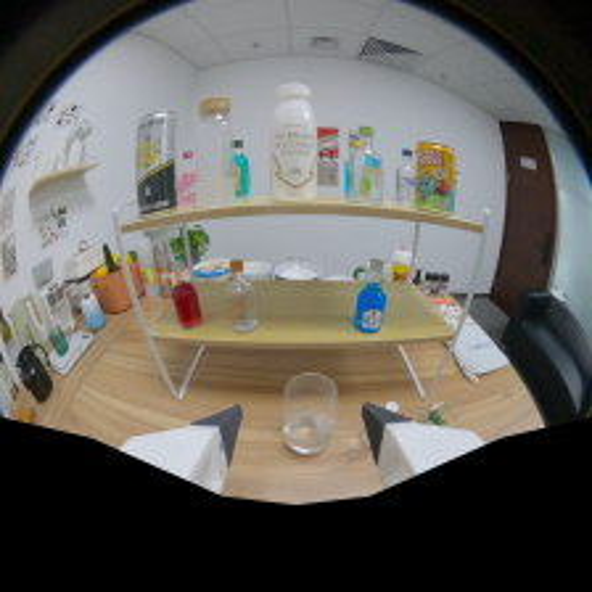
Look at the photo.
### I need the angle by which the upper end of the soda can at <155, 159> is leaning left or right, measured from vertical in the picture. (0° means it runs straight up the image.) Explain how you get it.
Ends: upper <159, 112>; lower <157, 209>
Result: 1 deg right

